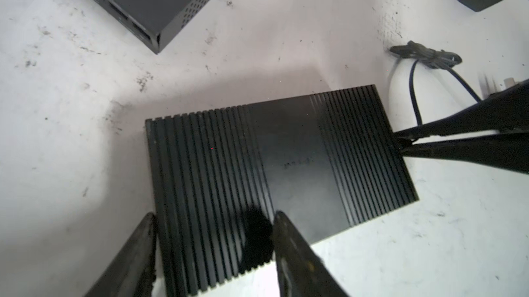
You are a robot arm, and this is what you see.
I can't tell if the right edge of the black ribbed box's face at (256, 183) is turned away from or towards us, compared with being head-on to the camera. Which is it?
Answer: Away.
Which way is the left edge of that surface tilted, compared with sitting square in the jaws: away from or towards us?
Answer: Towards.
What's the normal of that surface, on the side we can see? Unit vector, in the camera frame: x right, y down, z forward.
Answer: (0.46, -0.15, -0.87)
